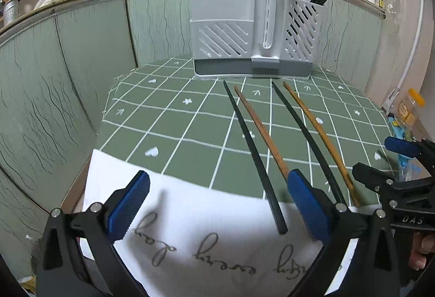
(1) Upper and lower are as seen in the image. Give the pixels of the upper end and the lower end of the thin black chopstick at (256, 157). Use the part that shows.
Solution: (223, 81) and (284, 233)
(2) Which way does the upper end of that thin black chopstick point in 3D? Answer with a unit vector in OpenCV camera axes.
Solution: [-0.17, -0.76, 0.63]
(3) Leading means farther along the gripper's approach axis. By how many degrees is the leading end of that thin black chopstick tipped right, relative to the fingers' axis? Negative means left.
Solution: -11
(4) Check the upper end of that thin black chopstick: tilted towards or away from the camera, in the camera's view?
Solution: away from the camera
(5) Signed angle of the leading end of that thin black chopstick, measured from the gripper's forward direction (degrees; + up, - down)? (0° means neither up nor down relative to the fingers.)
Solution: 27
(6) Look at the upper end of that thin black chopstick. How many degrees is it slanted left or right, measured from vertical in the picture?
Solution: 22 degrees left
